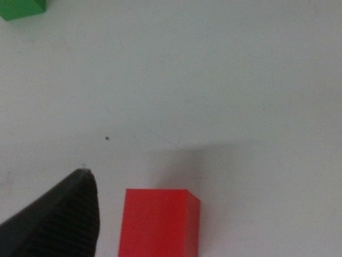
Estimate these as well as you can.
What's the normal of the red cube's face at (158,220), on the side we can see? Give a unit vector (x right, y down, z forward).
[-0.21, -0.30, -0.93]
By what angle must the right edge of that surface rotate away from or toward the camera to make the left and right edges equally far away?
turn it away from the camera by 14 deg
